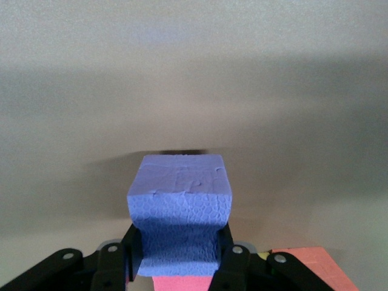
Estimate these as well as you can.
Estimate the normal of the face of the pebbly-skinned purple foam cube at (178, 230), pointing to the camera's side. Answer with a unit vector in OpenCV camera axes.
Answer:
[0.00, 0.30, -0.95]
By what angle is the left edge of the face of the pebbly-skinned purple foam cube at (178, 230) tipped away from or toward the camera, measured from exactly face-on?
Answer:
4° away from the camera
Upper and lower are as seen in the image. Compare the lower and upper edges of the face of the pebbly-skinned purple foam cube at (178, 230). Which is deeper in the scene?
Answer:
The lower edge
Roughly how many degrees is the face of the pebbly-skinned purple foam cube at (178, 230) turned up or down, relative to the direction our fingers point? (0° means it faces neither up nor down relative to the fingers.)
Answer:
13° down
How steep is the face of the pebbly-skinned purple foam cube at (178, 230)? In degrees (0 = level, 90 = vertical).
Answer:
9°
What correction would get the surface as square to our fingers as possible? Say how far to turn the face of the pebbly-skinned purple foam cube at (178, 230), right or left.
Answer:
0°
